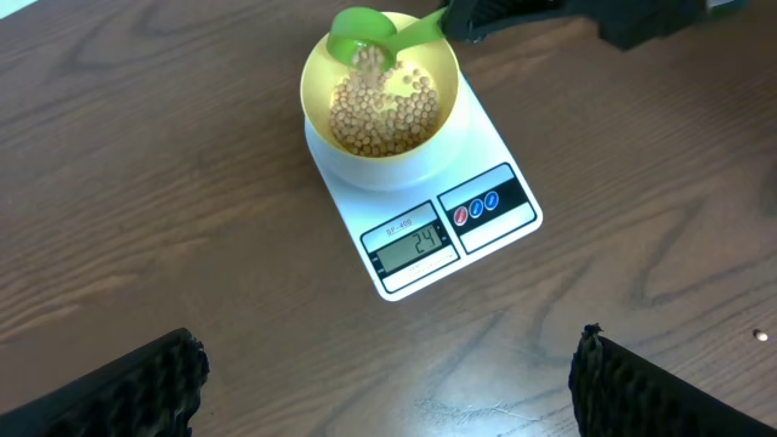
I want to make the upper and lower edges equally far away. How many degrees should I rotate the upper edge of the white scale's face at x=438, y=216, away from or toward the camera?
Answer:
Turn it 7 degrees toward the camera.
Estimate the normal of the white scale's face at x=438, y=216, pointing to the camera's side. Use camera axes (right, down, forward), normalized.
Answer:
x=-0.04, y=-0.11, z=-0.99
